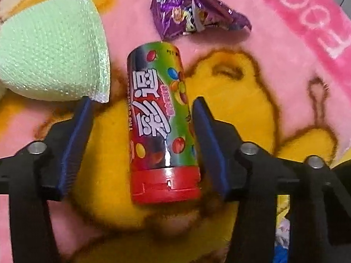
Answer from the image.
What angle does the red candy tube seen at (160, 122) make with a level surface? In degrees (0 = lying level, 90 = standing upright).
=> 1 degree.
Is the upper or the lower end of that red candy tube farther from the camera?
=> The upper end.
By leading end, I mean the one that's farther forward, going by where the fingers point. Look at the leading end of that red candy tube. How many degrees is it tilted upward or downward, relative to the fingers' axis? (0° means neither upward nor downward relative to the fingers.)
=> 37 degrees upward.
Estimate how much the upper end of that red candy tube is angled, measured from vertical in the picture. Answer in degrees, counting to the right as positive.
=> -5
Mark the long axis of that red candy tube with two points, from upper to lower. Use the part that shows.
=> (152, 42) and (167, 202)
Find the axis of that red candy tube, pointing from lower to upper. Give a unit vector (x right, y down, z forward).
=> (-0.12, -0.95, 0.28)
